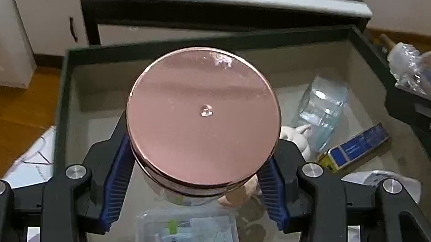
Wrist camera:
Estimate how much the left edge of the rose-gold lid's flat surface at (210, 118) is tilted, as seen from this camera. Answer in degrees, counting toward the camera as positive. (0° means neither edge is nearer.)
-1
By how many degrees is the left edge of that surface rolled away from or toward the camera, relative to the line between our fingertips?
Away by 5°
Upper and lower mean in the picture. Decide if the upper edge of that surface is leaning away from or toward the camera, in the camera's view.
Away
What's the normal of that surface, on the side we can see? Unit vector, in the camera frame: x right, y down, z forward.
(0.00, -0.35, -0.94)
